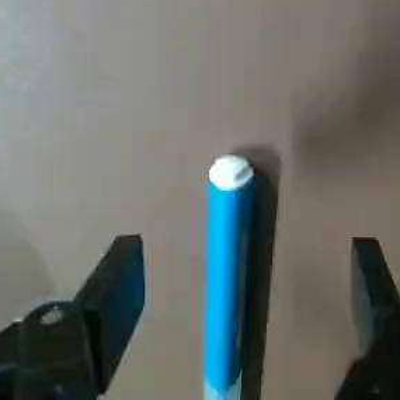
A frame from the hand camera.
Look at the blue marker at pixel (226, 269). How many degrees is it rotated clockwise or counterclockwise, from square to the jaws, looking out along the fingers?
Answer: 5° clockwise.
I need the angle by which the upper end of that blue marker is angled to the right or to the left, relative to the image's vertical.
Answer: 3° to the right.
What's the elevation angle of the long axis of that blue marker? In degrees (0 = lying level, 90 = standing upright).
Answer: 1°.
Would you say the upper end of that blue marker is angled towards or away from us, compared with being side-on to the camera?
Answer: Towards us.
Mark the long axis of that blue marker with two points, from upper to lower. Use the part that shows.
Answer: (232, 156) and (220, 399)
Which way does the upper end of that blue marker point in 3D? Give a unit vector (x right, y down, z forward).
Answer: [0.01, -0.83, -0.56]
